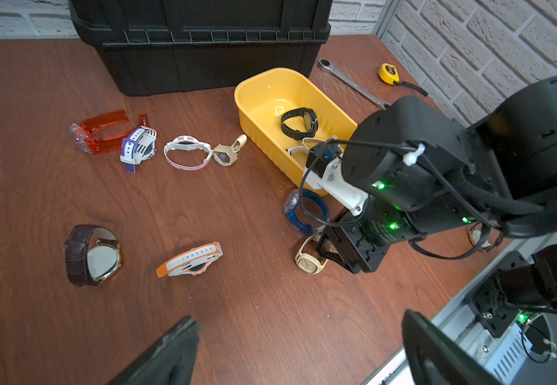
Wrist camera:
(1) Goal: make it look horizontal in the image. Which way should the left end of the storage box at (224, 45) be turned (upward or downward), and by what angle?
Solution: turn it upward by 7 degrees
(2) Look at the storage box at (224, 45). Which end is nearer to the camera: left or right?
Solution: the left end
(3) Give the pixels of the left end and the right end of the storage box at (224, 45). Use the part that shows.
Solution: (91, 60) and (331, 32)
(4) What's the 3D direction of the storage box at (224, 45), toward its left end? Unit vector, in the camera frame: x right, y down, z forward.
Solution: [-0.93, 0.31, -0.21]
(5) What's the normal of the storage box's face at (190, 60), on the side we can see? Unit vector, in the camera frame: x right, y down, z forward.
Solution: [0.36, 0.88, -0.29]
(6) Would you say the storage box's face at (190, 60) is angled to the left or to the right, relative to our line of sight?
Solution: to the right
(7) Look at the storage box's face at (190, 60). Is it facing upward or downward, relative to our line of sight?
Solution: downward
